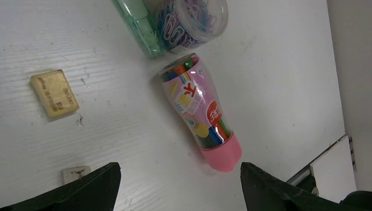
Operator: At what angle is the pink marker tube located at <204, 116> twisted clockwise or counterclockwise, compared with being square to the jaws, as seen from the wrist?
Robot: counterclockwise by 29°
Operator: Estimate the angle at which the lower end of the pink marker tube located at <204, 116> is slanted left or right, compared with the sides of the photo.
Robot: right by 27°
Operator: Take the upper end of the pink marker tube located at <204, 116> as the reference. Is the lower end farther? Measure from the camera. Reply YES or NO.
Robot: YES
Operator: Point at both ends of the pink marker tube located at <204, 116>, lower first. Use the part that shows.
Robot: <231, 170> and <175, 61>
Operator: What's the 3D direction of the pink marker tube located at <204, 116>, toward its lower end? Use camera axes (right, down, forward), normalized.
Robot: x=0.46, y=0.85, z=0.25
